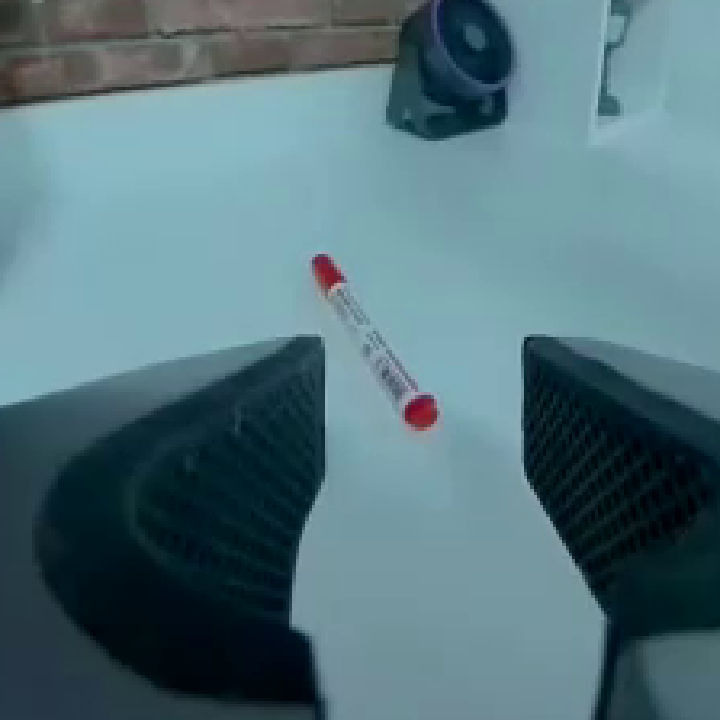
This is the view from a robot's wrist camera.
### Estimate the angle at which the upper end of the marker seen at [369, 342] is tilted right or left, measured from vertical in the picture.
Left by 34°

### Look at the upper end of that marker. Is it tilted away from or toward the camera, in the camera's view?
Away from the camera

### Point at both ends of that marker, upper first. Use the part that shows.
[314, 257] and [430, 430]

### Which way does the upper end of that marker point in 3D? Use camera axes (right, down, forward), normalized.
(-0.38, -0.61, 0.69)

